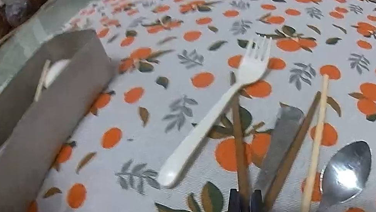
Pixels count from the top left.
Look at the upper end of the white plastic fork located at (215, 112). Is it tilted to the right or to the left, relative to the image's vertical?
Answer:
to the right
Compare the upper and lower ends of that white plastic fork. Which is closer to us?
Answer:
the lower end
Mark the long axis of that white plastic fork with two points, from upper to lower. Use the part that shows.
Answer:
(273, 41) and (160, 185)
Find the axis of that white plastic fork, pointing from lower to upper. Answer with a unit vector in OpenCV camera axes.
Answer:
[0.60, -0.68, 0.43]
